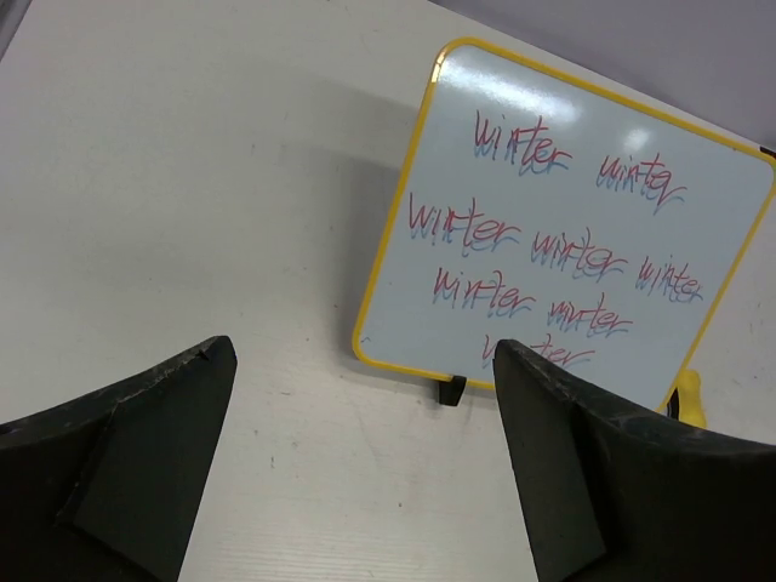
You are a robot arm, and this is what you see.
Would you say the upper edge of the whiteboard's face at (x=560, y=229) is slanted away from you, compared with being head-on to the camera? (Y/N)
N
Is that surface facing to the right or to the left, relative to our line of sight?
to the right
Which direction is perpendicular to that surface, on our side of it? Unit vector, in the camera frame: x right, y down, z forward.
(0.19, 0.31, -0.93)
